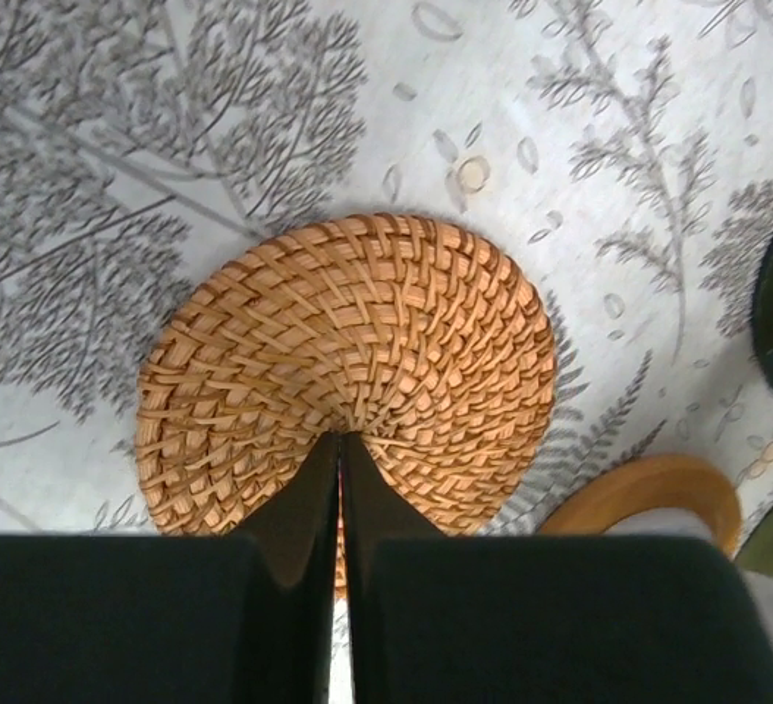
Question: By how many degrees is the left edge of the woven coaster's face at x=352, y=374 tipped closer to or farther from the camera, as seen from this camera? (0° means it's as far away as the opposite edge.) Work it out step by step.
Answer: Normal (right, down, forward): [0.34, 0.36, -0.87]
Result: Closer to the camera by 18 deg

